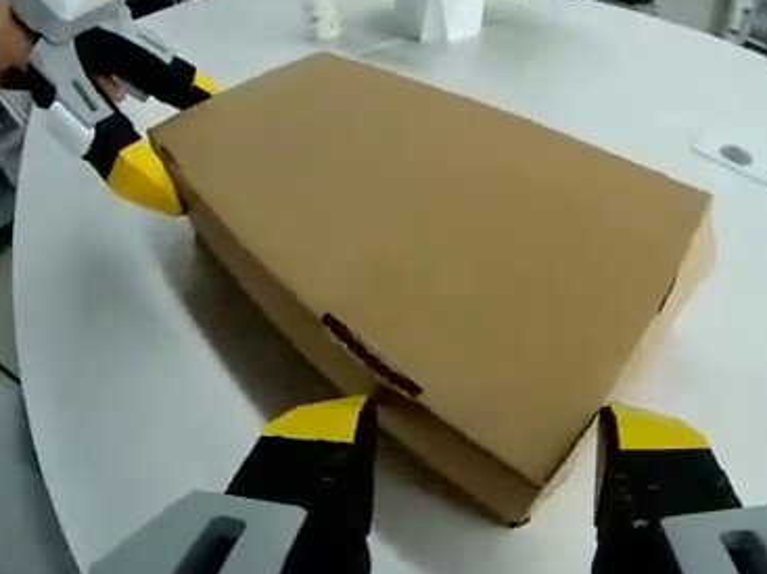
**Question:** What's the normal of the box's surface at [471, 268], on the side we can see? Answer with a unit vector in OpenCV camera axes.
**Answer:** [-0.14, -0.63, -0.76]

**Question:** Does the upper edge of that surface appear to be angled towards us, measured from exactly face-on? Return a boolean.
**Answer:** False

